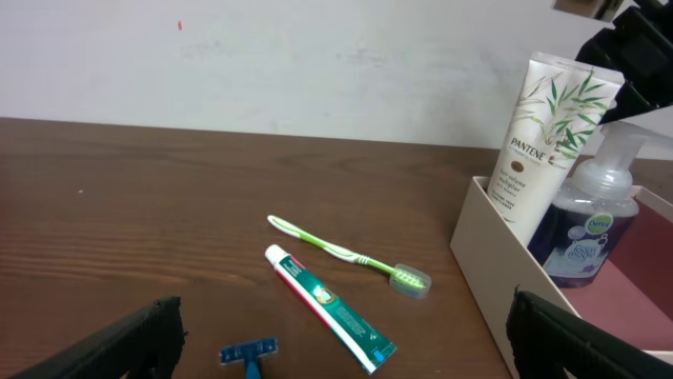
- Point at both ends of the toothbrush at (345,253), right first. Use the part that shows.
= (428,289) and (266,219)
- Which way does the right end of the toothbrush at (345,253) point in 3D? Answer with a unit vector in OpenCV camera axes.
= [0.86, 0.29, -0.42]
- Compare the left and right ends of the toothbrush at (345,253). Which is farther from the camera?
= The left end
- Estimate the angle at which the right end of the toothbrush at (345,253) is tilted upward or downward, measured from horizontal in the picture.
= 23 deg downward
